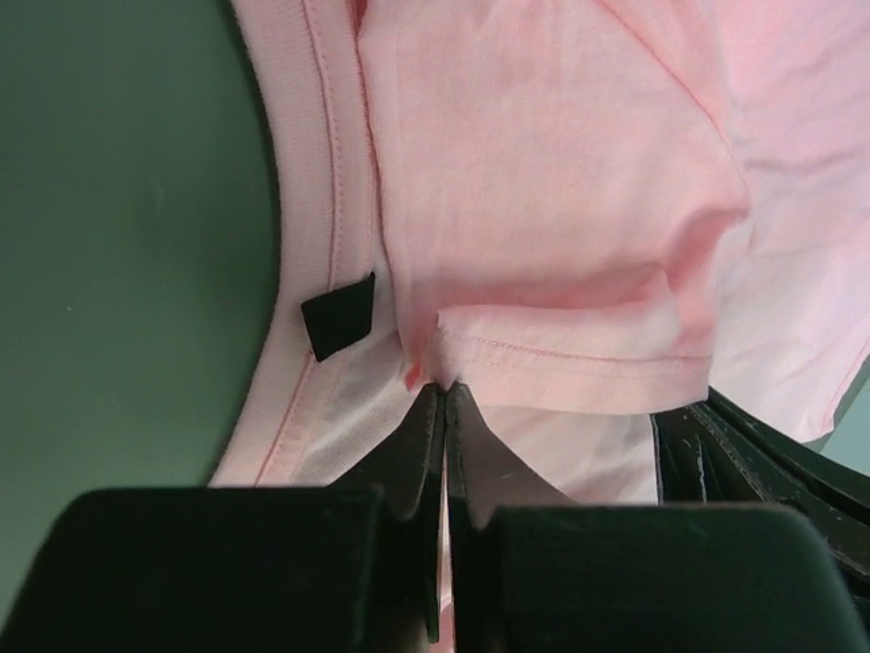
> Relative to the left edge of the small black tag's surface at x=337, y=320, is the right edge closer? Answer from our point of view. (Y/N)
N
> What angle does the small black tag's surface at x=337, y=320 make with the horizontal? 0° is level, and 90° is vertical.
8 deg.
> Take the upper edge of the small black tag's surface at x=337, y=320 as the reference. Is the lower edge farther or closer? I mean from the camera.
Farther.
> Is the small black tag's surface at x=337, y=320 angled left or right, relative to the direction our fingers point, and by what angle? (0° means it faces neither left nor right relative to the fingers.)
44 deg right.
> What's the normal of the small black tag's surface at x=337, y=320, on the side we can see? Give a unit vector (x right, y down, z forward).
[0.65, 0.38, -0.66]
